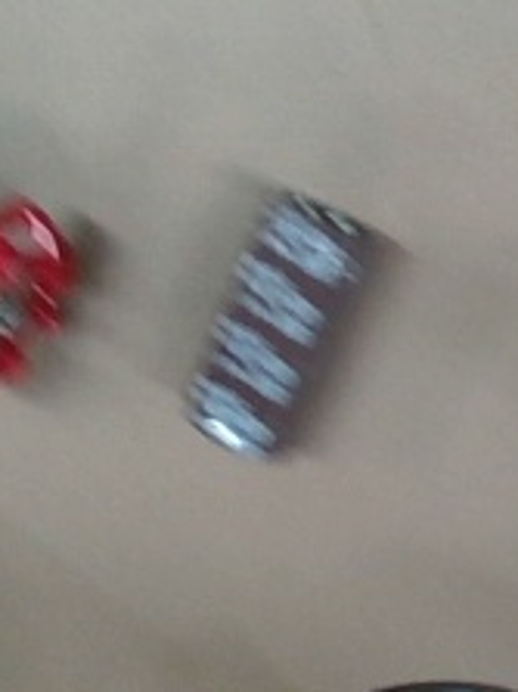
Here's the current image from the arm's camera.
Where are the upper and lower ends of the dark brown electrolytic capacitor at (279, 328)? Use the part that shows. (329, 207) and (230, 448)
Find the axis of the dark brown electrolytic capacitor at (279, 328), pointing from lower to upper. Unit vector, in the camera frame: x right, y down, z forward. (0.36, -0.90, -0.25)
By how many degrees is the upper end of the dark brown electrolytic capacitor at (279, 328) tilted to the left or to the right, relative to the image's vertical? right by 22°
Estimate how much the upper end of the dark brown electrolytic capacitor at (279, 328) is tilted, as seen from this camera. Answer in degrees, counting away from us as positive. -14
